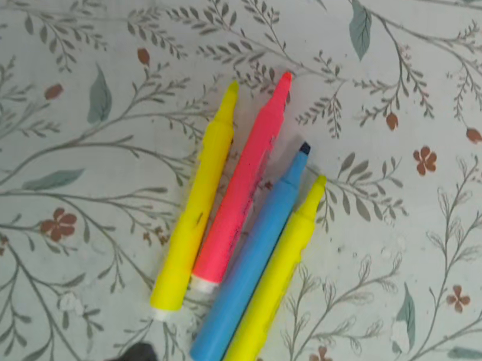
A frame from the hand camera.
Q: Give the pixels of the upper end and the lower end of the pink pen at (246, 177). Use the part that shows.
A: (288, 71) and (200, 292)
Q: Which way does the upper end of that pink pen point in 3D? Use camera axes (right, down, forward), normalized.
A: (0.37, -0.92, 0.14)
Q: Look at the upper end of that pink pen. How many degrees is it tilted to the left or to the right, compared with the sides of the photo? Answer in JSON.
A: {"direction": "right", "degrees": 22}
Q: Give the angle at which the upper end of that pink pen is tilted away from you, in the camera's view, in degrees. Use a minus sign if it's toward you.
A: 9
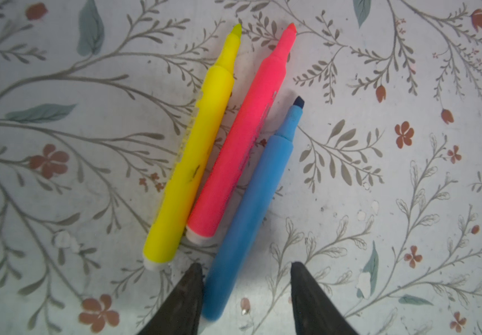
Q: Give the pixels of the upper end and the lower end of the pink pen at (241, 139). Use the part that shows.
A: (293, 23) and (194, 243)
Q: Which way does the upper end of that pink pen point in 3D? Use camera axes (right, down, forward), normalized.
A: (0.43, -0.90, 0.06)
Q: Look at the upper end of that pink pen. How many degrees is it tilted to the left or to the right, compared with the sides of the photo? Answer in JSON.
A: {"direction": "right", "degrees": 24}
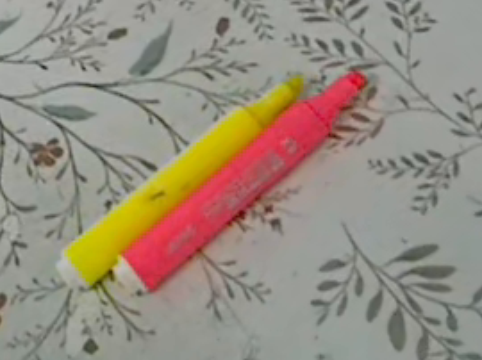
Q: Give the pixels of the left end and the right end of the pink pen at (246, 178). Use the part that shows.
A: (132, 279) and (364, 74)
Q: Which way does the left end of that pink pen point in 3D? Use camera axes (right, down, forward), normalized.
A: (-0.73, 0.65, -0.19)
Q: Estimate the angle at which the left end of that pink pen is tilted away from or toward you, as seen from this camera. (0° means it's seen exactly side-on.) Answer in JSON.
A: {"direction": "toward", "degrees": 11}
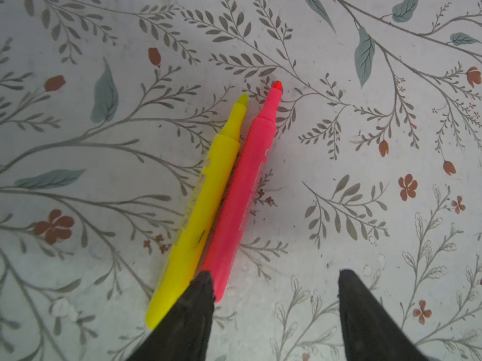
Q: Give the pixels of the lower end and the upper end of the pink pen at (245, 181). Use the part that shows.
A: (206, 298) and (278, 81)
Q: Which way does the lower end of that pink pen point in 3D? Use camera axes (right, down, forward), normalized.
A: (-0.33, 0.95, 0.00)
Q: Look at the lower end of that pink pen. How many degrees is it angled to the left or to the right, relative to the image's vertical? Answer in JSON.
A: {"direction": "left", "degrees": 18}
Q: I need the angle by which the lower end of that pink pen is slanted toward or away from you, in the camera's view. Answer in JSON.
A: {"direction": "none", "degrees": 0}
